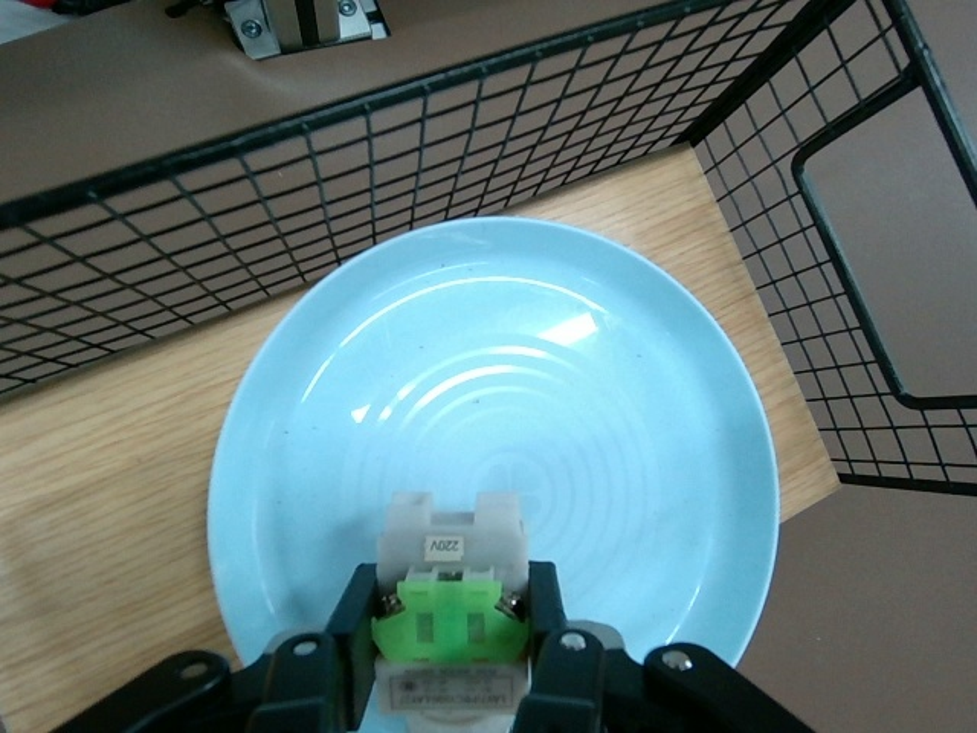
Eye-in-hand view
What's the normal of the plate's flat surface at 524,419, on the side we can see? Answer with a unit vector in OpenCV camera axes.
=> x=0.21, y=-0.12, z=-0.97
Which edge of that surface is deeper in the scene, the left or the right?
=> Right.
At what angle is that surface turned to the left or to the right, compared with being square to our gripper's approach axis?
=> Right by 13 degrees.
